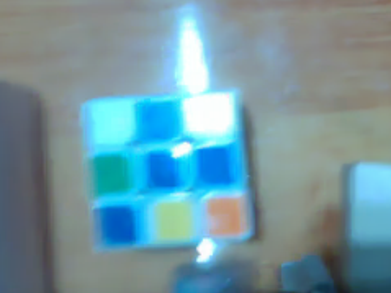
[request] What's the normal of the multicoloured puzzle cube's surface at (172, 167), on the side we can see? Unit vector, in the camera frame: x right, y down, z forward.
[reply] [-0.08, 0.01, -1.00]
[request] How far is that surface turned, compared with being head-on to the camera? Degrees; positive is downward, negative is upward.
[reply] 2
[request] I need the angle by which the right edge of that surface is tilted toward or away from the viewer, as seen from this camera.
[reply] 6° toward the viewer
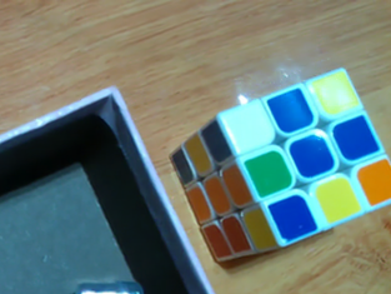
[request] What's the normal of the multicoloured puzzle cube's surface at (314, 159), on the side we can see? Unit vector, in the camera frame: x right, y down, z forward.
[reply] [0.35, -0.28, -0.89]
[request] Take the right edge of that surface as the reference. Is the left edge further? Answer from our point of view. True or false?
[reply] False
